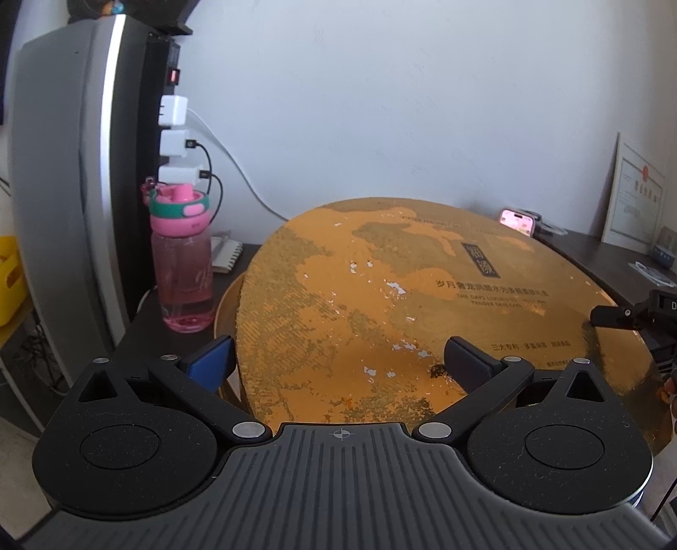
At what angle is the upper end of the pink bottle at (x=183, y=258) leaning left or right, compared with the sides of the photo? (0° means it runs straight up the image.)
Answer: left by 3°
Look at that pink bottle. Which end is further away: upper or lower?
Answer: lower
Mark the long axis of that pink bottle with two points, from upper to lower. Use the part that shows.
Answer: (x=182, y=184) and (x=190, y=332)
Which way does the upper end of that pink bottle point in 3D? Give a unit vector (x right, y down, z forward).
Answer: [0.16, -0.88, -0.46]
